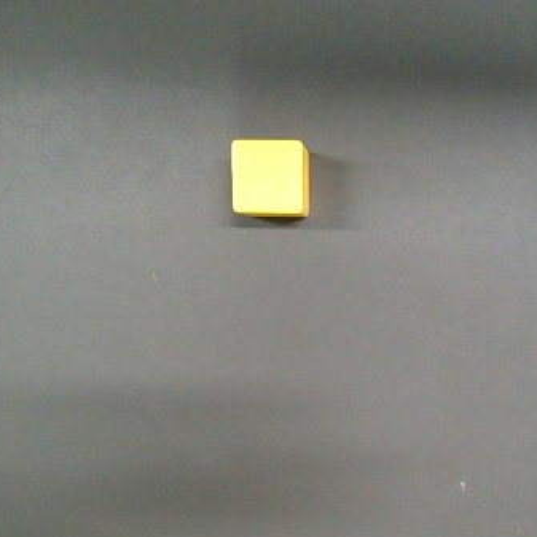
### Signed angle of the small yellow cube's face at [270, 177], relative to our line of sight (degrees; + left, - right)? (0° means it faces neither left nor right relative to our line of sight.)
7

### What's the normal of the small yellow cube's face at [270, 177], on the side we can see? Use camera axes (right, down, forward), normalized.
x=-0.13, y=-0.01, z=-0.99

